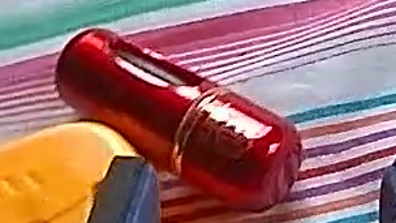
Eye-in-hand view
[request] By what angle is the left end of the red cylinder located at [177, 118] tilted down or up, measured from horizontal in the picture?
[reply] Up by 31°
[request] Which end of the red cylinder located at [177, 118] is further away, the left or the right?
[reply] Left
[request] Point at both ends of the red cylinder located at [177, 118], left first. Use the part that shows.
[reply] [63, 48] and [293, 184]
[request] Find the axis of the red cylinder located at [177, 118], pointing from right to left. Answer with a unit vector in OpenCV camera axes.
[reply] x=-0.77, y=-0.45, z=0.46
